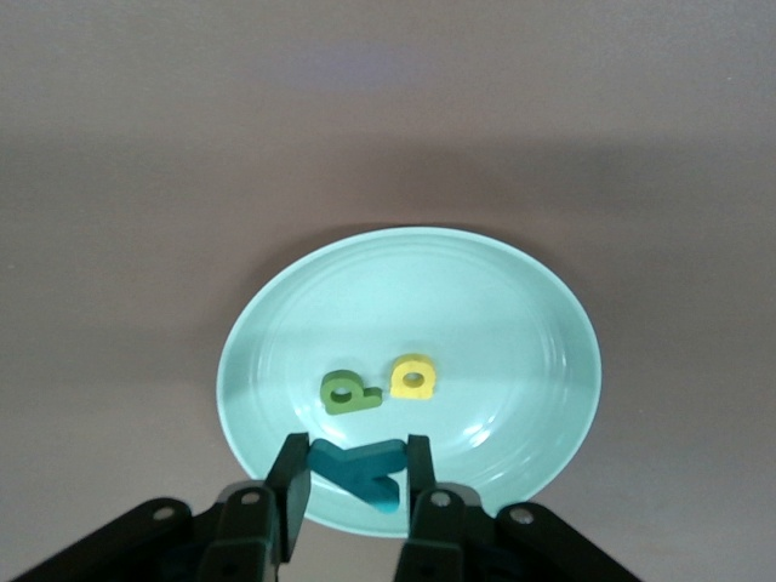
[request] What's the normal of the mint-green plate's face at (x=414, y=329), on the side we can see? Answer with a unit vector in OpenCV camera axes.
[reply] [0.03, 0.43, -0.90]
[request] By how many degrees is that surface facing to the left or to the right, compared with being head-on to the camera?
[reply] right by 5 deg
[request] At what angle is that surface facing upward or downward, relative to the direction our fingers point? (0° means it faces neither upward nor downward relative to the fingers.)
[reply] down by 19 deg
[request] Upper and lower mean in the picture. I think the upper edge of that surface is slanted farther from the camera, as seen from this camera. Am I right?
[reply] no
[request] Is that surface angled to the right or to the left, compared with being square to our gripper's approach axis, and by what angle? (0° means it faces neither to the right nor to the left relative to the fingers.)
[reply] right by 1 deg
